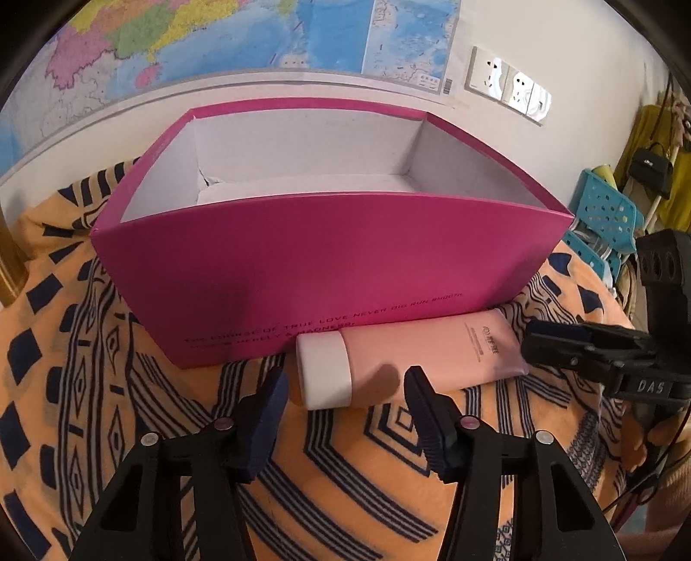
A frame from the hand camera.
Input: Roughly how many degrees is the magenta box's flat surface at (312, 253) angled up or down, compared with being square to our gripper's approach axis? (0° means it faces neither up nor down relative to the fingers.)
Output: 39° down
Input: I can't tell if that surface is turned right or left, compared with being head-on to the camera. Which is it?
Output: Right
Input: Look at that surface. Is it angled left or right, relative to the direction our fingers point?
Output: Right
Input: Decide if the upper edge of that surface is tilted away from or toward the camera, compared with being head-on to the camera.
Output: Toward the camera
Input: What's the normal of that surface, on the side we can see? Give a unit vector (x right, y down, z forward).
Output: (0.30, 0.72, -0.62)
